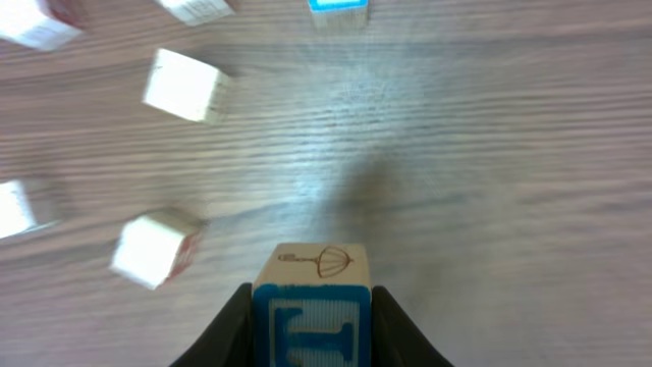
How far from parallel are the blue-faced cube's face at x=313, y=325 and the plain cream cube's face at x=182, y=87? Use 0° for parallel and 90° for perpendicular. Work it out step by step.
Normal (right, down, forward): (-0.03, 0.16, -0.99)
Other normal: (-0.11, 0.10, -0.99)
Result: 5°
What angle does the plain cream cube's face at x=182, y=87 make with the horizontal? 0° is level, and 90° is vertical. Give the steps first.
Normal (right, down, forward): (-0.11, 0.10, -0.99)
Up: (-0.11, 0.09, -0.99)
Result: 1°
